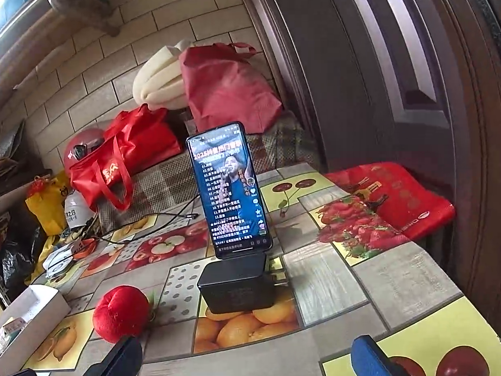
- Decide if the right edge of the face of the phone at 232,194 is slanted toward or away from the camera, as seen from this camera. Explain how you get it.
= Normal (right, down, forward): x=-0.20, y=0.01, z=-0.98
Result: Toward.
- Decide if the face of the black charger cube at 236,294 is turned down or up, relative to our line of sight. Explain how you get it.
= Normal (right, down, forward): x=-0.14, y=0.24, z=-0.96
Result: Down.
